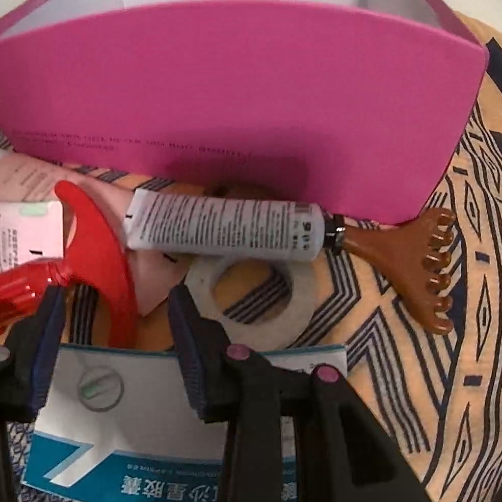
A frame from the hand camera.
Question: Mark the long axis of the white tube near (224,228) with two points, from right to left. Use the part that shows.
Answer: (323,238) and (123,218)

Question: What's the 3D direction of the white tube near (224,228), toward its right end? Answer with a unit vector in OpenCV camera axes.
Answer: (0.97, 0.13, -0.19)

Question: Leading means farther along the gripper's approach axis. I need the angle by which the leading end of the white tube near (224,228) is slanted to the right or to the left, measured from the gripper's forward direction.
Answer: 53° left

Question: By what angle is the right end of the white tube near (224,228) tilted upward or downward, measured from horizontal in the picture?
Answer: 6° down

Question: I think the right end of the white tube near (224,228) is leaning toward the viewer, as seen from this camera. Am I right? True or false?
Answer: True

